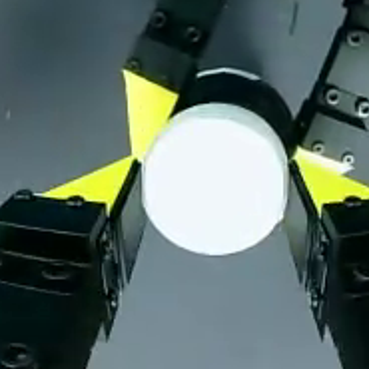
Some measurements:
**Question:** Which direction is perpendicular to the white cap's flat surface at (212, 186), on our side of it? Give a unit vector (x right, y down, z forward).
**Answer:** (-0.08, 0.25, -0.96)

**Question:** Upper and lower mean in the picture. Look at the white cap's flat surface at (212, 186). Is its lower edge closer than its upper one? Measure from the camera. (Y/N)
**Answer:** N

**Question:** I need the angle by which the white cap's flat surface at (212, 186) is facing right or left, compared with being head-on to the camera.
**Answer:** 1° left

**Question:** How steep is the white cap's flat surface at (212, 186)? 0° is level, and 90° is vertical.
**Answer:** 4°

